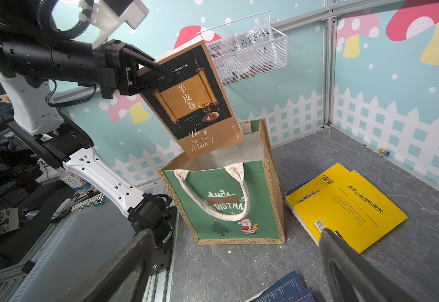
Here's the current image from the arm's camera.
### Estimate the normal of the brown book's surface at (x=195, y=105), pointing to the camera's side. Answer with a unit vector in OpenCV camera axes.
x=0.07, y=0.59, z=-0.80

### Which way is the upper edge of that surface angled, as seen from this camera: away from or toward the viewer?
toward

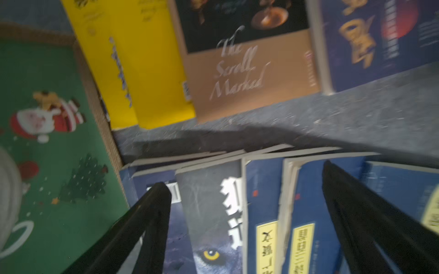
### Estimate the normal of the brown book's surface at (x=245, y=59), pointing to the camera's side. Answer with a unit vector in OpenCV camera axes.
x=0.17, y=0.08, z=-0.98

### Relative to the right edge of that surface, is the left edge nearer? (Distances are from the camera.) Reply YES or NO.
YES

